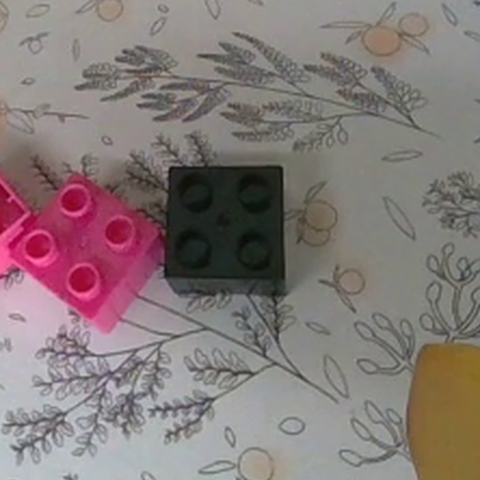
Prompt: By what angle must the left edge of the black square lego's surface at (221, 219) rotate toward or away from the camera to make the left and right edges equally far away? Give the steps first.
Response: Normal (right, down, forward): [0.01, -0.19, -0.98]
Result: 0°

